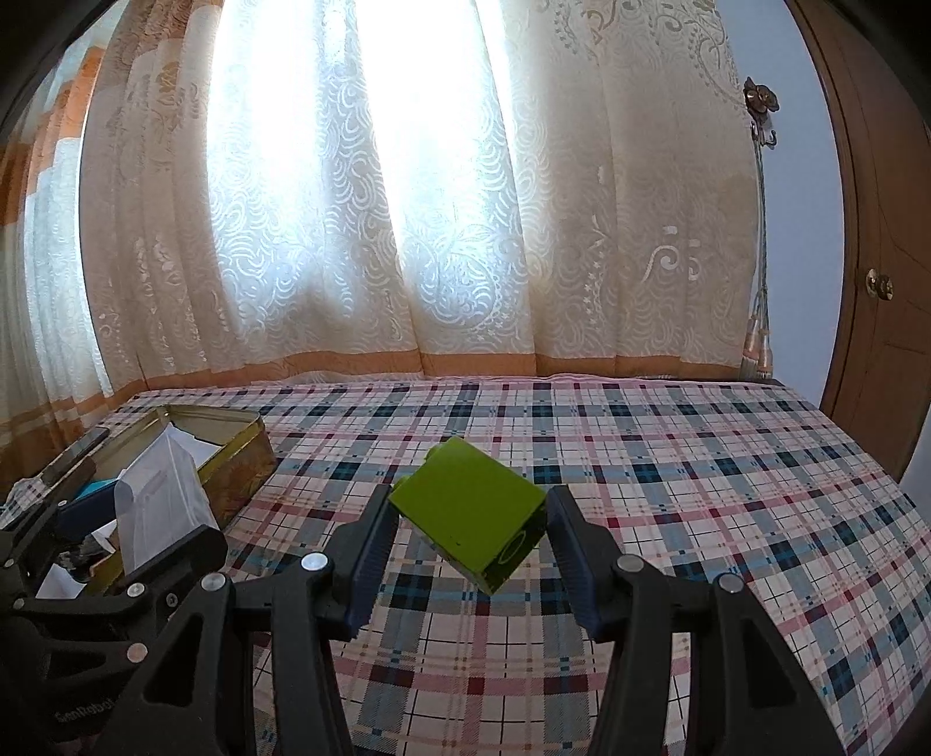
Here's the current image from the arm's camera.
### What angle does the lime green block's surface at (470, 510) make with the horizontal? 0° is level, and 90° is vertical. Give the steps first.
Normal (right, down, forward): x=-0.17, y=-0.69, z=-0.71
Up: x=-0.06, y=-0.92, z=-0.38
Result: 24 degrees

